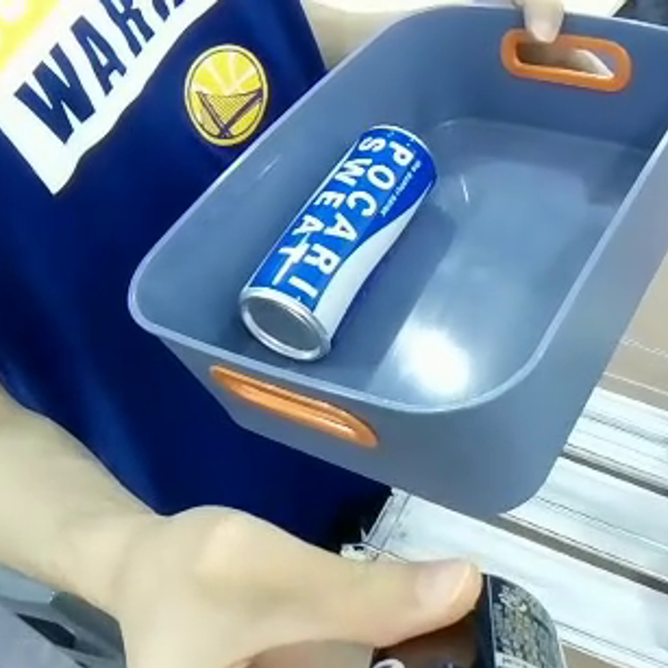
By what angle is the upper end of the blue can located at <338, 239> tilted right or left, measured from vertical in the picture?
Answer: Right by 35 deg.
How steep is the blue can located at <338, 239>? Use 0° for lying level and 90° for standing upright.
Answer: 2 deg.
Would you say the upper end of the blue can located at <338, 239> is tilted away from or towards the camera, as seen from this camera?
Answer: Away from the camera.
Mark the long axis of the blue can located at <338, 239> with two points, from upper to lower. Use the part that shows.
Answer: <415, 135> and <265, 346>
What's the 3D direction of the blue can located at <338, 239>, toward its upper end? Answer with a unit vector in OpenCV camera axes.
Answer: x=0.47, y=-0.76, z=0.45
